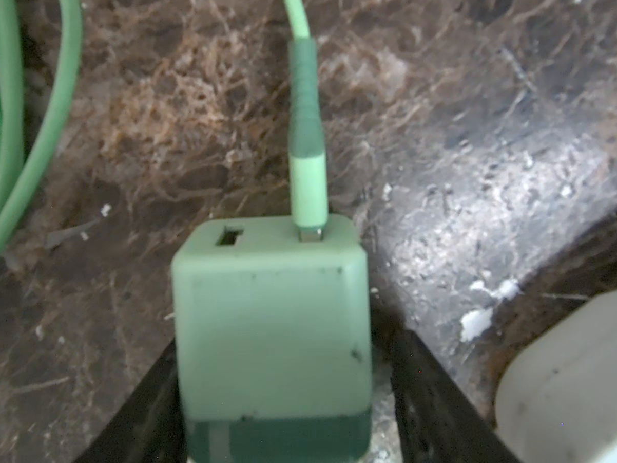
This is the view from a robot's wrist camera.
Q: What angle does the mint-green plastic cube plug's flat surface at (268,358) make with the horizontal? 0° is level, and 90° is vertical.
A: 5 deg.
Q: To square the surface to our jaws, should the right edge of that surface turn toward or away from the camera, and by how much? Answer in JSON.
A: {"turn": "away", "degrees": 3}
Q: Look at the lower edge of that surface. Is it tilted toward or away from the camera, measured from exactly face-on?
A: Away.
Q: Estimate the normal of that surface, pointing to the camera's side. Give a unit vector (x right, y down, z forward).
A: x=0.00, y=0.29, z=-0.96
